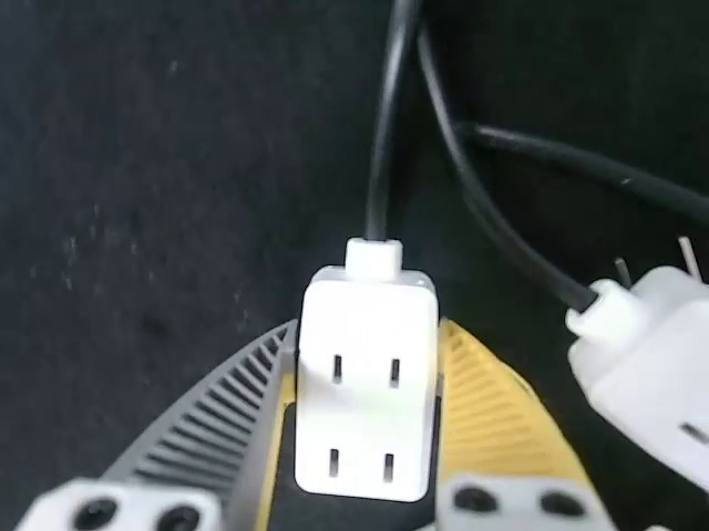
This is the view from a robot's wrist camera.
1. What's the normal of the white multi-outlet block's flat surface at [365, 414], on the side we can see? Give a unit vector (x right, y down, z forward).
(-0.14, 0.10, -0.99)
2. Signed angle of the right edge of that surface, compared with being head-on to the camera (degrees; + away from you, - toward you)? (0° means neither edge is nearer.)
-7
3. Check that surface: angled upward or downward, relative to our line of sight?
down
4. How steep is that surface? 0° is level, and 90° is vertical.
12 degrees
